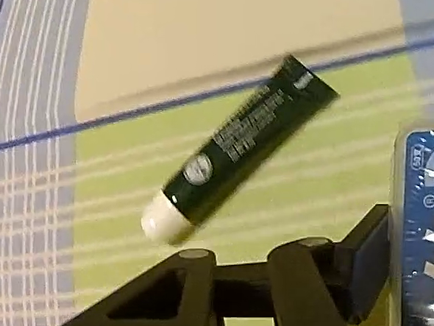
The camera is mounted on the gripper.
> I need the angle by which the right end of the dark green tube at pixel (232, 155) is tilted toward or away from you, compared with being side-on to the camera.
2 degrees away
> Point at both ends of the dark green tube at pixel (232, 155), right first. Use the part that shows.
(319, 73) and (149, 239)
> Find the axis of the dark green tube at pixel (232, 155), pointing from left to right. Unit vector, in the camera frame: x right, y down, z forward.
x=0.73, y=-0.68, z=0.00
